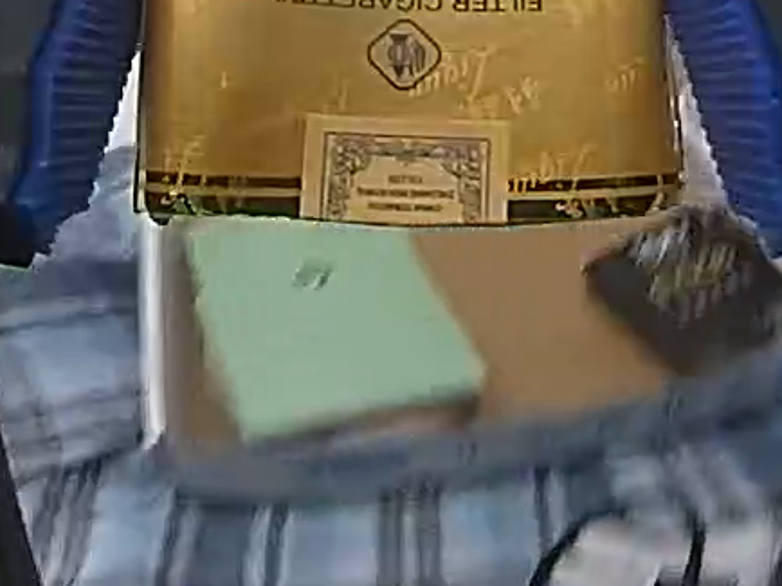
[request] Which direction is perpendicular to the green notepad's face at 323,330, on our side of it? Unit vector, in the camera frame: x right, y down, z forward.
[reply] x=-0.03, y=-0.67, z=-0.74
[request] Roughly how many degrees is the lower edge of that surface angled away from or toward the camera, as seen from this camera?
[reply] Toward the camera by 40 deg
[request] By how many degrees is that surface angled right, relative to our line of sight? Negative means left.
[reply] -4
